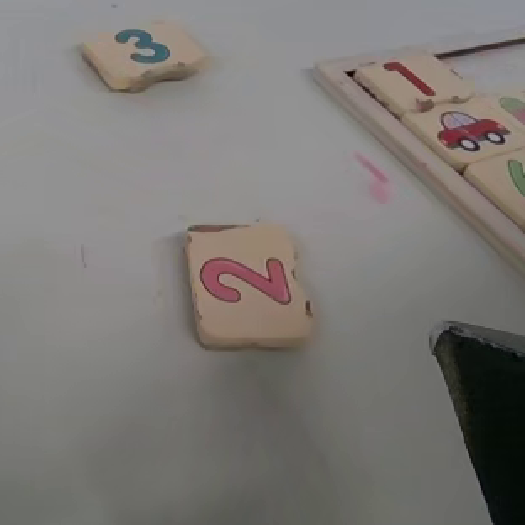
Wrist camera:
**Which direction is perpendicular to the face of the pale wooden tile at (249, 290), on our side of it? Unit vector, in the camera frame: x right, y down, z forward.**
(0.27, -0.66, -0.70)

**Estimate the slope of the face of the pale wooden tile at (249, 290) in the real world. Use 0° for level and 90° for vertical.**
1 degree

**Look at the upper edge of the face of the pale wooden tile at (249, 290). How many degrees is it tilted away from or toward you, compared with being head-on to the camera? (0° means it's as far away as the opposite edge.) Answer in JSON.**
{"direction": "away", "degrees": 41}

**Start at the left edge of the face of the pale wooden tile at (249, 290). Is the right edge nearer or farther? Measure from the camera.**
Farther

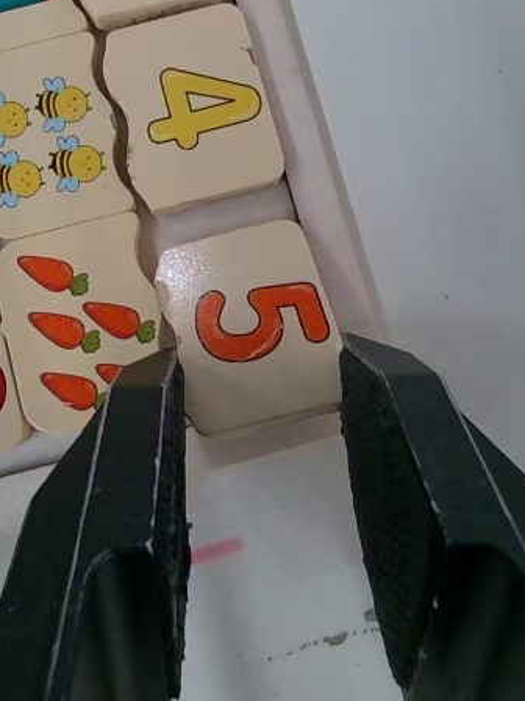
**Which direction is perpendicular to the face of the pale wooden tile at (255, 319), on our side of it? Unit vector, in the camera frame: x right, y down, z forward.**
(-0.01, -0.26, -0.96)

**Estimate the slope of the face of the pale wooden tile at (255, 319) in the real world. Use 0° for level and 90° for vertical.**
16 degrees

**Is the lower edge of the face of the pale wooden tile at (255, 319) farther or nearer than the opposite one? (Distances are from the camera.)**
Nearer

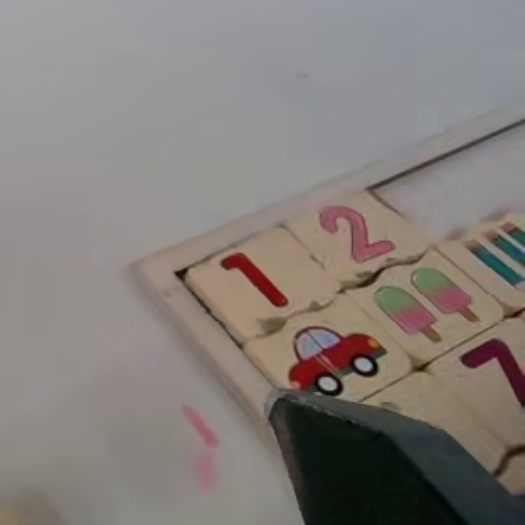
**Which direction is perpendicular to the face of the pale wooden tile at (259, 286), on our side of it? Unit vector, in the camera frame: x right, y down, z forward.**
(0.28, -0.64, -0.71)

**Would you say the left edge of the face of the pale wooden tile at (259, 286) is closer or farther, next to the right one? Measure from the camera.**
Closer

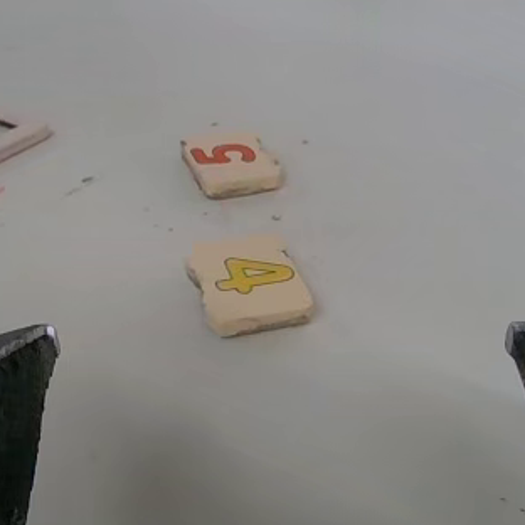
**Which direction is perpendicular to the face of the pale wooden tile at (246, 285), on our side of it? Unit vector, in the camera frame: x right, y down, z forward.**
(0.04, -0.82, -0.57)

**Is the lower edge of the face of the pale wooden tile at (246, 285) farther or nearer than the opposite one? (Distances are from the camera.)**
Nearer

